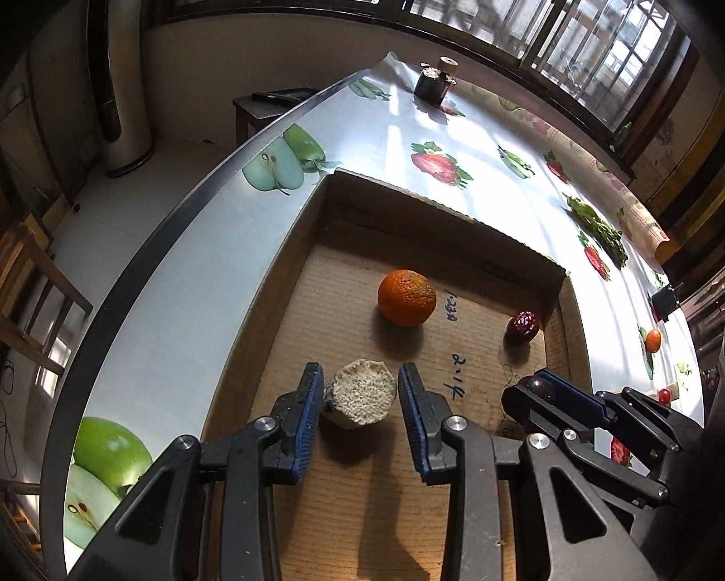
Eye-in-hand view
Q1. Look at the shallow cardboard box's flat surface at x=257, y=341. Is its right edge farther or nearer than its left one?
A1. Farther.

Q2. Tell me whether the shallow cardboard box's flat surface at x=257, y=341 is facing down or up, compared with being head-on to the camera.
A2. Down.

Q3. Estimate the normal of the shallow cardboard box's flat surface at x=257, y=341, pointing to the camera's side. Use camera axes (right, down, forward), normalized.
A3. x=0.98, y=0.20, z=-0.09

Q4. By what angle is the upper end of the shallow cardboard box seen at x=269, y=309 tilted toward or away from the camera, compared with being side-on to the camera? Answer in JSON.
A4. {"direction": "away", "degrees": 30}

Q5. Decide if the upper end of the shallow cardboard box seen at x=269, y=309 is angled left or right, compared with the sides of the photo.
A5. Right.

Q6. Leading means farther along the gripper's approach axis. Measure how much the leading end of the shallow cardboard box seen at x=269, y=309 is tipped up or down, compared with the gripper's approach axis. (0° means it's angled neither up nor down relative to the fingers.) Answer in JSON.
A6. {"direction": "up", "degrees": 43}

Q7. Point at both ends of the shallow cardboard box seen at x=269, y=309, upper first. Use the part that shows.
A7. x=333, y=177 and x=220, y=447

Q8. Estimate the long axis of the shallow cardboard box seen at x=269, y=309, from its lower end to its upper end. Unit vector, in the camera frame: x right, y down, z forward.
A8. x=0.22, y=-0.82, z=0.54

